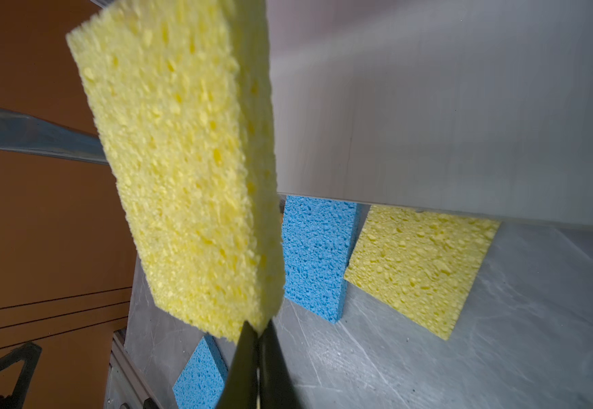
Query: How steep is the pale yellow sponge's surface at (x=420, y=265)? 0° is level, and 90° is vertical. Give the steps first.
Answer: Normal (right, down, forward): (-0.53, -0.09, -0.84)
Up: (-0.53, -0.08, -0.84)
Result: 1°
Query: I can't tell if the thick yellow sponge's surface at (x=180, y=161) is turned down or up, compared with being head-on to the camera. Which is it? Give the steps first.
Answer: Normal (right, down, forward): (-0.40, 0.39, -0.83)
Result: down
